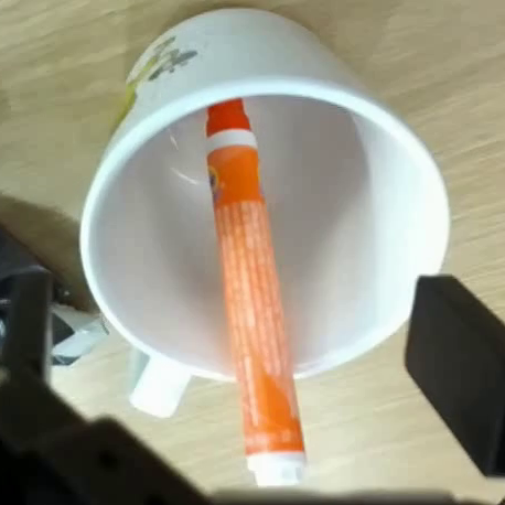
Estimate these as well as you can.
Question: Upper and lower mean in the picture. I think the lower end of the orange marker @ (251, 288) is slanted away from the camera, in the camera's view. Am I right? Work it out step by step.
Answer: Ends: lower (283, 484); upper (222, 101)
Axis, upper to lower (right, down, forward): [0.15, 0.94, -0.31]
Result: no

